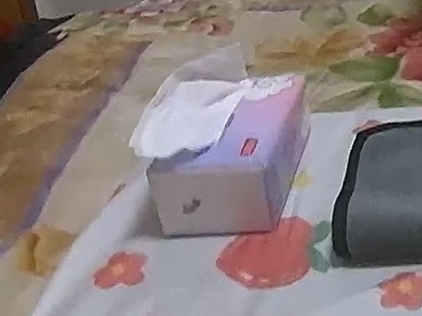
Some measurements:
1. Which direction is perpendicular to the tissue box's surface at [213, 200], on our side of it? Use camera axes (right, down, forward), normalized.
(-0.29, 0.46, -0.84)
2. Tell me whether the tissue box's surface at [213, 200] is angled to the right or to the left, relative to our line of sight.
Left.
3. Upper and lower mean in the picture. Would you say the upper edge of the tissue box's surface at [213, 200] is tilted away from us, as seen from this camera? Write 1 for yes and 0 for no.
0
